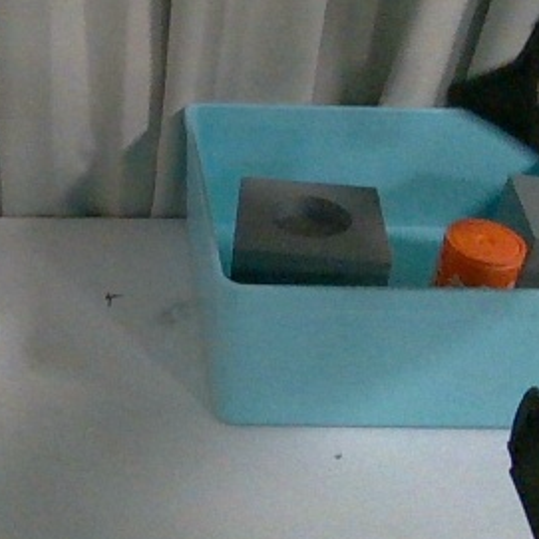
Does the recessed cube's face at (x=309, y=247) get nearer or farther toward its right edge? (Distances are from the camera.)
Farther.
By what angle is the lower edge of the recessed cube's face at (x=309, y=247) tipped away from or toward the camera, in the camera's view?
52° toward the camera.
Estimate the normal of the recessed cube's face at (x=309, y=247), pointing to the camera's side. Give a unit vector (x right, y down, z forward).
[0.12, -0.76, -0.64]
